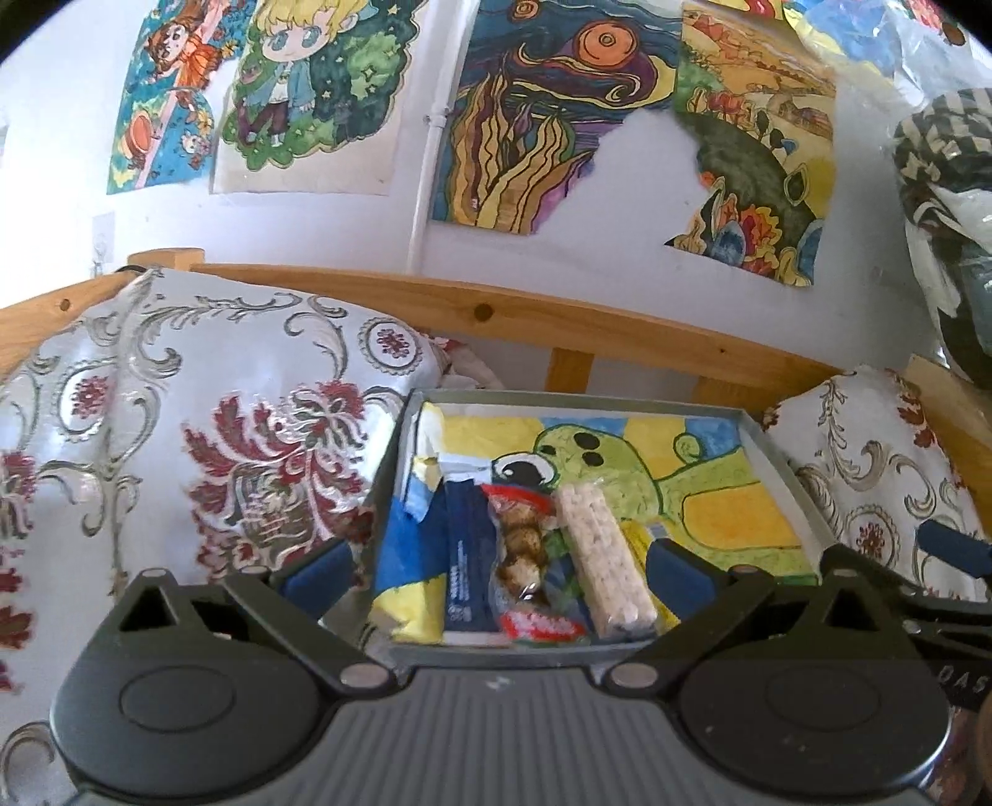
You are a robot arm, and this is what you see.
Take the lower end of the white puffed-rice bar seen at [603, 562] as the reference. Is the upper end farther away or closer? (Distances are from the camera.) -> Farther away
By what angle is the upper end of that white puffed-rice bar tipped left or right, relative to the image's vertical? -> Left by 20 degrees
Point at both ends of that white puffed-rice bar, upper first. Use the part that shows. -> [572, 480] and [632, 644]
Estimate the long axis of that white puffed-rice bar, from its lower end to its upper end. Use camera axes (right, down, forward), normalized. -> x=-0.14, y=-0.56, z=0.81
